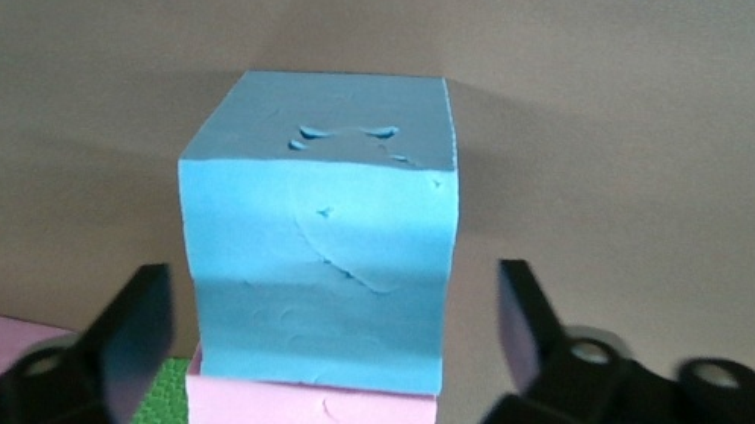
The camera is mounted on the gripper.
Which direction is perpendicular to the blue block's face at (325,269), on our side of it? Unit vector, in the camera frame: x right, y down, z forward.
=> [-0.08, 0.51, -0.85]
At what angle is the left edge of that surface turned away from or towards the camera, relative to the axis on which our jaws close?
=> Away by 5°.
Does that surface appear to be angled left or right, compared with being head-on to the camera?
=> Left.
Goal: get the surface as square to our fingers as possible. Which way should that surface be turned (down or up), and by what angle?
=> Turn it up by 10°.
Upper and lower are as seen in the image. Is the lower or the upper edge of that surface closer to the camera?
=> Upper.
